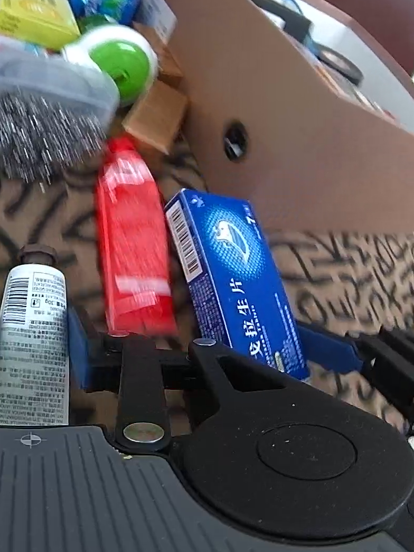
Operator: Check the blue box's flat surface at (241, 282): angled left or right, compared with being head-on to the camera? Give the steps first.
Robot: Normal (right, down, forward): (0.55, -0.45, -0.70)
Result: Right.
